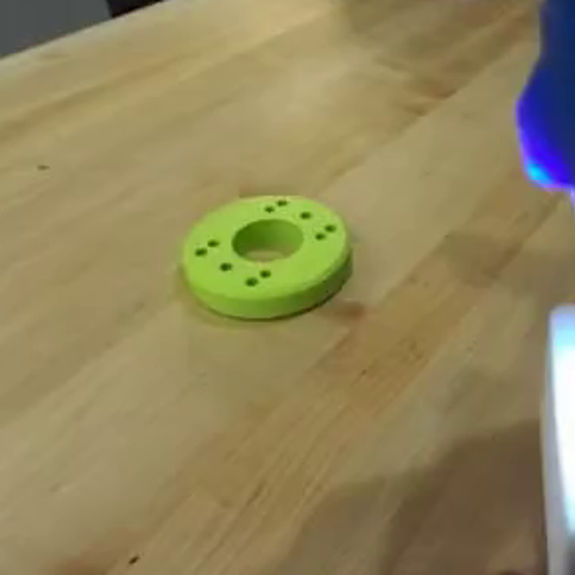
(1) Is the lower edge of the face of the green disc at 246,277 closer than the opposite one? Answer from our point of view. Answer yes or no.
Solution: Yes
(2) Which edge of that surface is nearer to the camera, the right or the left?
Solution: Right
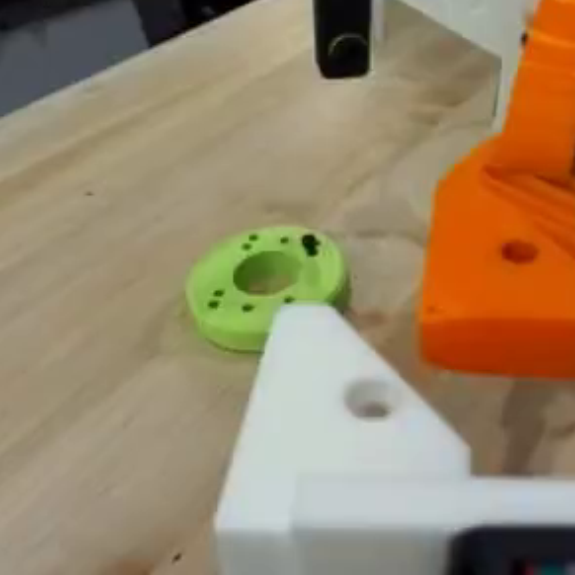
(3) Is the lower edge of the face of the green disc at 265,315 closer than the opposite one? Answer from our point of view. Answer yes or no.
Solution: Yes
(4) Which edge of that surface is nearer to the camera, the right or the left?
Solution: Right
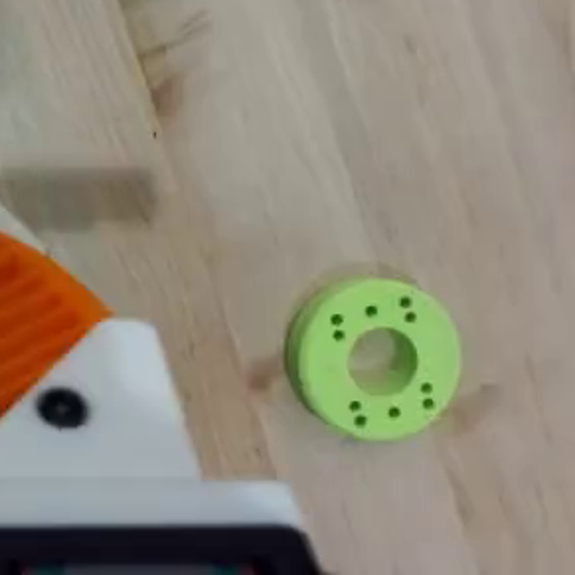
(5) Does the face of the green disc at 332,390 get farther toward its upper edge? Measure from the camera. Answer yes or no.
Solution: No
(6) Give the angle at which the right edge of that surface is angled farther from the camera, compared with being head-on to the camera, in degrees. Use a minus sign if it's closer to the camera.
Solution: 29
